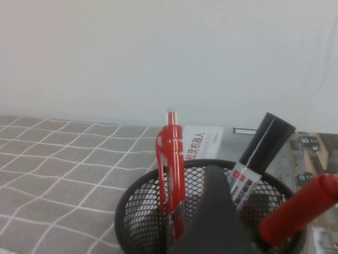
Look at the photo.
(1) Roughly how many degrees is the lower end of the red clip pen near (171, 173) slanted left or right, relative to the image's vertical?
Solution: 3° right
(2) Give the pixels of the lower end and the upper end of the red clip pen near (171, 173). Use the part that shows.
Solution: (175, 241) and (168, 109)
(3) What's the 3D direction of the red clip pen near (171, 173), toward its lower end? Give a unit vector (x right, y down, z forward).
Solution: (0.05, 0.98, -0.19)
